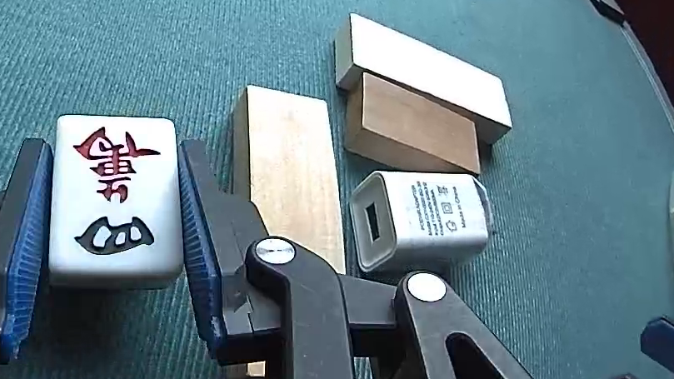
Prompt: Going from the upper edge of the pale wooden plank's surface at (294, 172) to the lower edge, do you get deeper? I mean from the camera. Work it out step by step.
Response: Normal (right, down, forward): (0.51, -0.44, -0.73)
Result: No.

